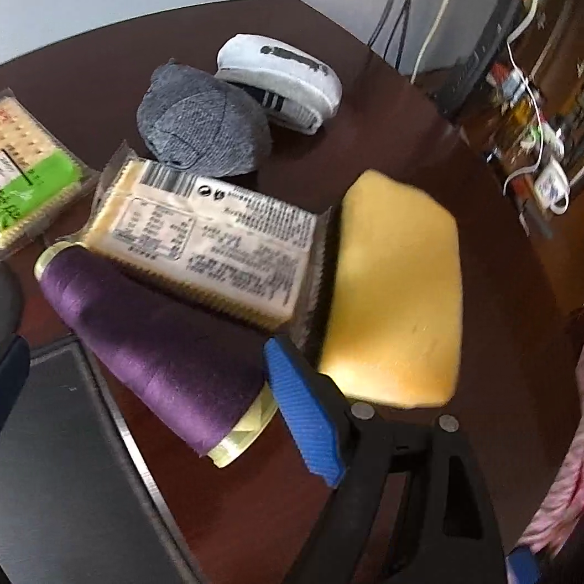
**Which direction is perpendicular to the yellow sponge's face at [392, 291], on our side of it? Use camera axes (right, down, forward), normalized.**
[0.28, -0.29, -0.92]

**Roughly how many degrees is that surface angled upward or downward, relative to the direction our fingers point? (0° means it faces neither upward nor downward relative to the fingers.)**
40° up

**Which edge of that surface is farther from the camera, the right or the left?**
right

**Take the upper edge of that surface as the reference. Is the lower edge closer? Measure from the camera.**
yes

